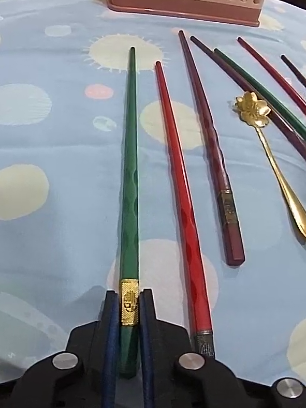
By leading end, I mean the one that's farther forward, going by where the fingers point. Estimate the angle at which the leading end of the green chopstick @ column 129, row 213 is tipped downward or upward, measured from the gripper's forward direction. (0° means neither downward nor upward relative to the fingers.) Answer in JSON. {"direction": "up", "degrees": 41}
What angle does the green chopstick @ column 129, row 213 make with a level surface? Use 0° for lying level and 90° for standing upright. 2 degrees
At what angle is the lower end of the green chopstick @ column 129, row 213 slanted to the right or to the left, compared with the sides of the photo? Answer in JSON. {"direction": "left", "degrees": 1}
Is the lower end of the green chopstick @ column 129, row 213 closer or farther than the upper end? closer
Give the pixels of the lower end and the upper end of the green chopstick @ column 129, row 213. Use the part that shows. column 127, row 378 and column 131, row 47
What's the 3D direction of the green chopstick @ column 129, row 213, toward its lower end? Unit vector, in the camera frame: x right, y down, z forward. [0.03, 0.81, -0.59]
